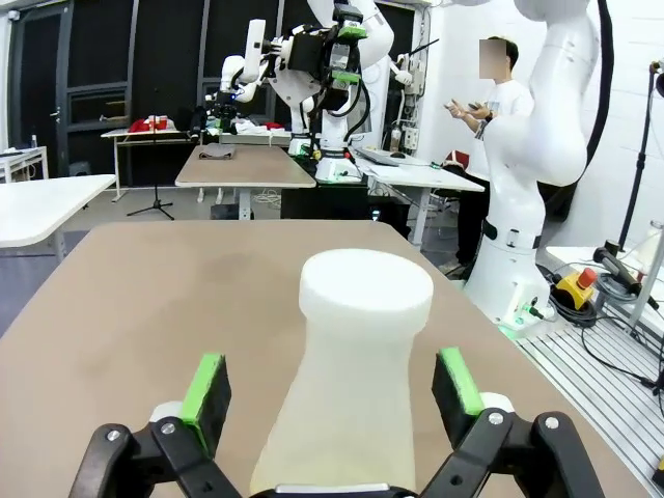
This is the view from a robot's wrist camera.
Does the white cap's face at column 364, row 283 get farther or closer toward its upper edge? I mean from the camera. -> farther
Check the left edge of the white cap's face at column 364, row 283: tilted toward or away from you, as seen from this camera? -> toward me
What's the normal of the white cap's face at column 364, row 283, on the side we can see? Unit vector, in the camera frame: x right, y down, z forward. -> [0.08, -0.91, -0.42]
